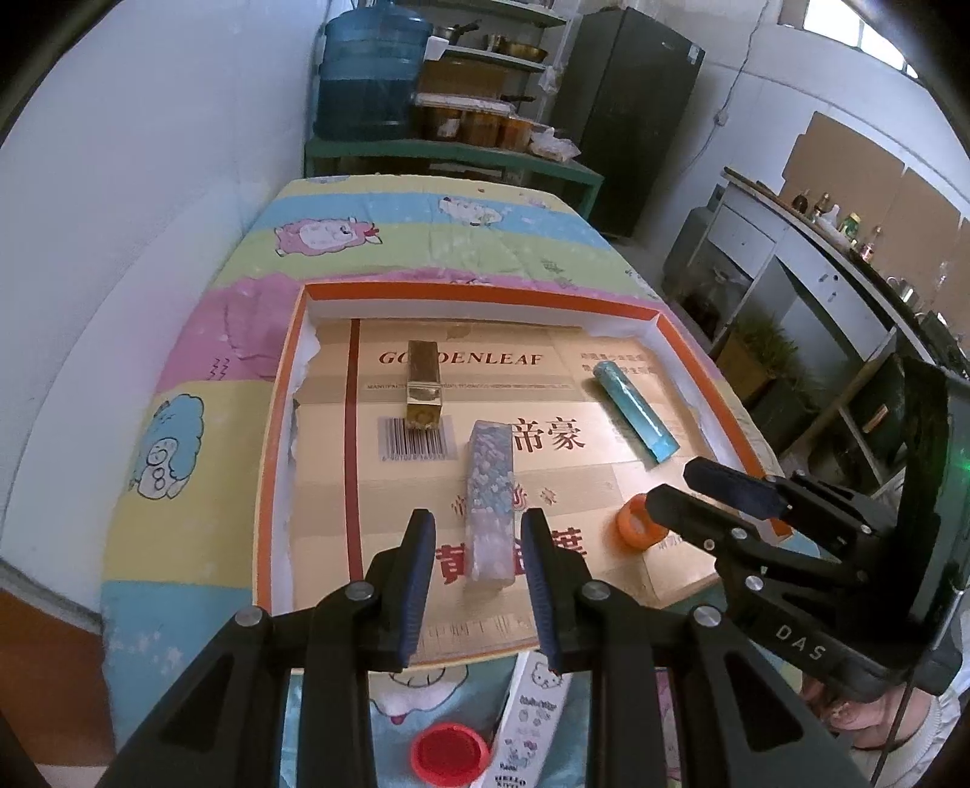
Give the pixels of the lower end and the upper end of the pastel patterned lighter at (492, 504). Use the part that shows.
(489, 588) and (494, 421)
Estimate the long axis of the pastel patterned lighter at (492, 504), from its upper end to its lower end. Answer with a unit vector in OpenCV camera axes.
x=-0.03, y=0.78, z=-0.62
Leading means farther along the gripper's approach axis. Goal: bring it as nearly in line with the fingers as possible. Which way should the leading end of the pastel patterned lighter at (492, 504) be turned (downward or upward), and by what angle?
Turn it 41 degrees down
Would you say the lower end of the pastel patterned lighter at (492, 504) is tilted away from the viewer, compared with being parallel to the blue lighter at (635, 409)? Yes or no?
No
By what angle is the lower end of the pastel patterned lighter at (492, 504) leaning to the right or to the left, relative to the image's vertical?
2 degrees left
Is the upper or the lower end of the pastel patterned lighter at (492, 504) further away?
Upper
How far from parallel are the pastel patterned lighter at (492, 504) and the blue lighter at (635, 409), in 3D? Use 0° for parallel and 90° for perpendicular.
29 degrees
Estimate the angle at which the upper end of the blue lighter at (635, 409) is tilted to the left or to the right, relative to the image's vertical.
36 degrees left
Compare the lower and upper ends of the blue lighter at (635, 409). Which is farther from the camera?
Upper
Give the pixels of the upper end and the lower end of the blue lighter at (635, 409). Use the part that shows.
(599, 361) and (669, 458)
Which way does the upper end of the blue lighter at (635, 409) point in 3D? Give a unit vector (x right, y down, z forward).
x=-0.44, y=-0.76, z=0.48
